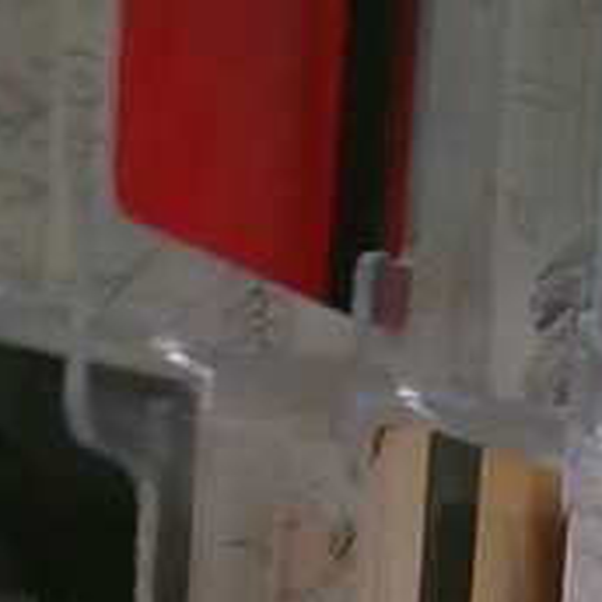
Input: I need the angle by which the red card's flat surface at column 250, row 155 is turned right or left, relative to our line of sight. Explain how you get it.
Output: Normal (right, down, forward): [0.78, -0.09, -0.61]
Result: 51 deg right
